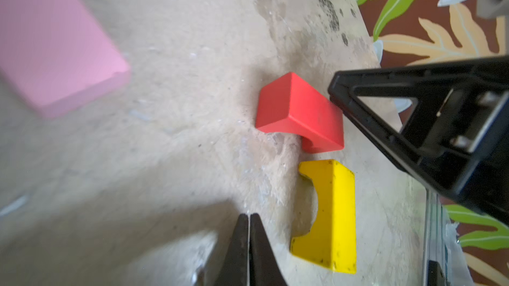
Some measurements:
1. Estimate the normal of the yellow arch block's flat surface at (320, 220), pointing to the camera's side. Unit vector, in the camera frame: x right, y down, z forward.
[-0.72, -0.40, -0.57]
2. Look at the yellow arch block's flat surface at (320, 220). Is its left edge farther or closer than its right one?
Farther.
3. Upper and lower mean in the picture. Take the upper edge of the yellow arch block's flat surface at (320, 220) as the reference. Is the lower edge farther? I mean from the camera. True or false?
False.
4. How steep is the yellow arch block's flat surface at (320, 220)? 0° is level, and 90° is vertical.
88°.
